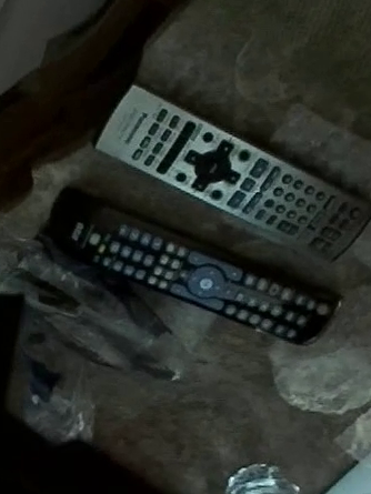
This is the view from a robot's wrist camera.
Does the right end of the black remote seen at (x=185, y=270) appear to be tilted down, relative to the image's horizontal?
yes
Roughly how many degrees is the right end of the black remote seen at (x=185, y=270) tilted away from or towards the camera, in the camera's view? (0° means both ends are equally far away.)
19° away
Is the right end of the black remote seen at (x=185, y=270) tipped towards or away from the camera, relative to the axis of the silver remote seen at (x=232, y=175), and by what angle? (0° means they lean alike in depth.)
6° towards
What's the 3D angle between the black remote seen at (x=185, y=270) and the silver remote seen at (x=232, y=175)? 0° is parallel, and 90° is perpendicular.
6°
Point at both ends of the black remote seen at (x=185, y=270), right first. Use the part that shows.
(x=326, y=329) and (x=50, y=214)
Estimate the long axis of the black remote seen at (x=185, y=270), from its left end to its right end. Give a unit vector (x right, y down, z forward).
[0.88, 0.37, 0.30]
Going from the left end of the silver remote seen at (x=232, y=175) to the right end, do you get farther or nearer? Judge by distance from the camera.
farther
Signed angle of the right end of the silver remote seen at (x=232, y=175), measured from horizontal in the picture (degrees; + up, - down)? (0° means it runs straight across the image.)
-28
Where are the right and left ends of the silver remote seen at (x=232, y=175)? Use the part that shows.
(x=357, y=241) and (x=111, y=112)
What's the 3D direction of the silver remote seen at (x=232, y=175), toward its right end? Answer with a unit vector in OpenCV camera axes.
[0.83, 0.40, 0.39]
